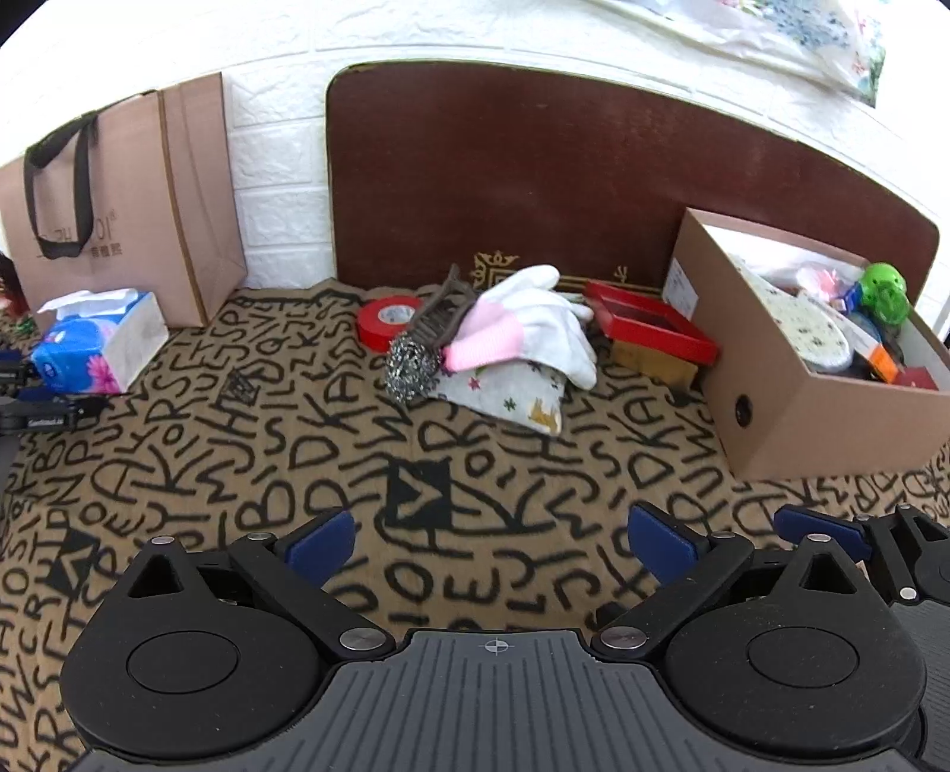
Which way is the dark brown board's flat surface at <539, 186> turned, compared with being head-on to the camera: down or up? Down
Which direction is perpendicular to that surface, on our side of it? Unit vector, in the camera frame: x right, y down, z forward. [-0.04, 0.63, -0.77]
